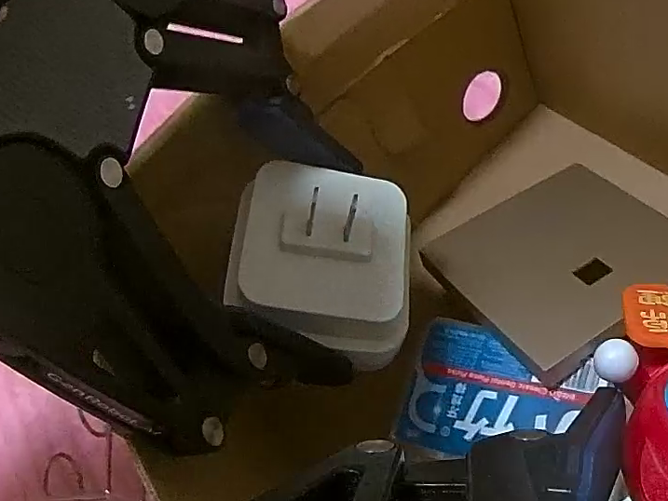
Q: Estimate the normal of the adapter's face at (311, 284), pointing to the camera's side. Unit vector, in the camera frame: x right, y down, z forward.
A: (0.16, -0.48, -0.86)
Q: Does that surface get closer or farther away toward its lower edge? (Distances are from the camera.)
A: closer
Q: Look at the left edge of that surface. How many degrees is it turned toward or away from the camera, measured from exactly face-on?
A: toward by 8°
